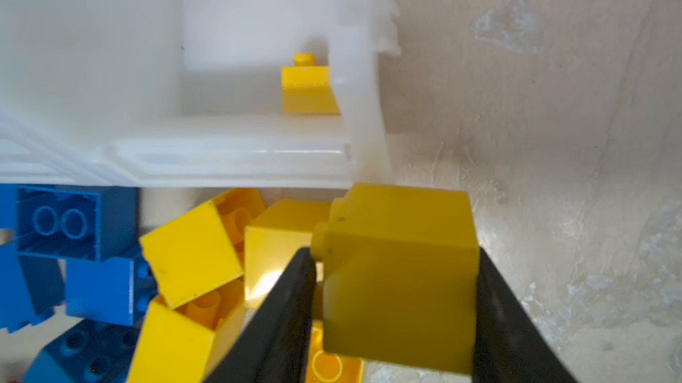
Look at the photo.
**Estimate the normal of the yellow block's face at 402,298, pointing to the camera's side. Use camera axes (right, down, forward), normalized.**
[-0.24, 0.30, -0.92]

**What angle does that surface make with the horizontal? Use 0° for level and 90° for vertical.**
1°

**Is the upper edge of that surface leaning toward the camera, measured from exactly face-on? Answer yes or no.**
Yes

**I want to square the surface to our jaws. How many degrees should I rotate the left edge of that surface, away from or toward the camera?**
Turn it 7° toward the camera

